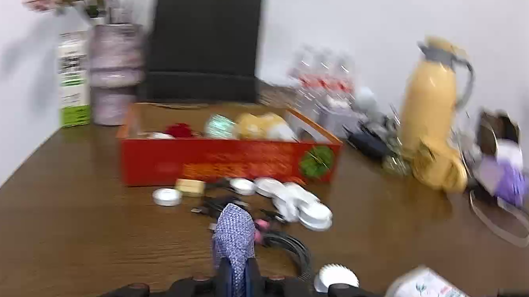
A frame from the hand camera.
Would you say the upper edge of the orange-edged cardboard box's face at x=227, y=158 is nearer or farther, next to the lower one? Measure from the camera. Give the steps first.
Normal (right, down, forward): x=0.30, y=0.40, z=-0.87
Result: Nearer.

